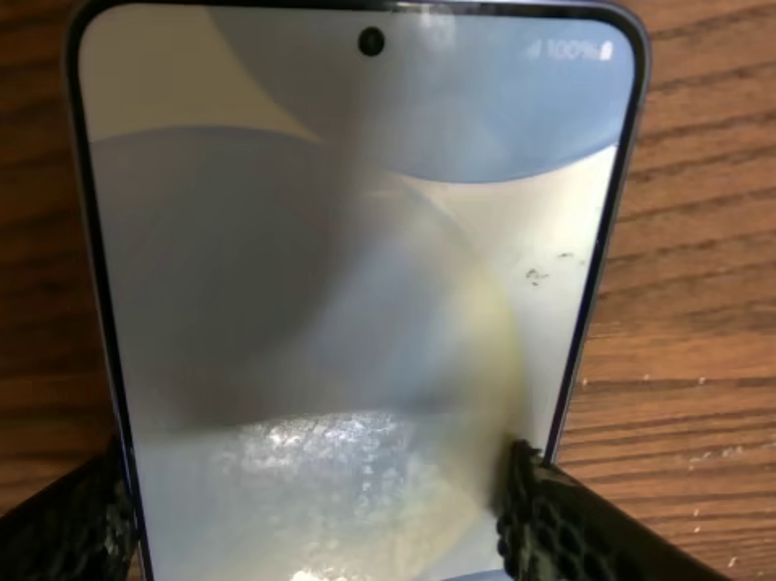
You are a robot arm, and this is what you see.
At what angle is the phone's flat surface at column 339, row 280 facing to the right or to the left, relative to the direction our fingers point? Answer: Right by 5°
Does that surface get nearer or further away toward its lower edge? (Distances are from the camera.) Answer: Further away
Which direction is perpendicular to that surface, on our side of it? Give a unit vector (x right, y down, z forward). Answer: x=0.19, y=0.36, z=-0.91
